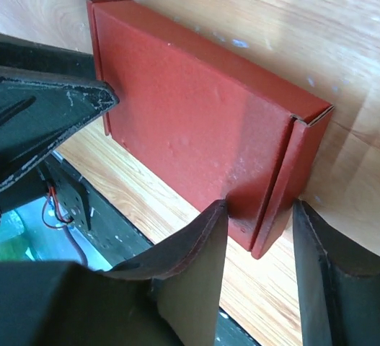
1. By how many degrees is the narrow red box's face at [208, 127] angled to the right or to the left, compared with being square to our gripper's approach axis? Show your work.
Normal (right, down, forward): (-0.73, 0.41, -0.55)
Fingers: (0.14, -0.77, 0.62)
Result: left by 38 degrees
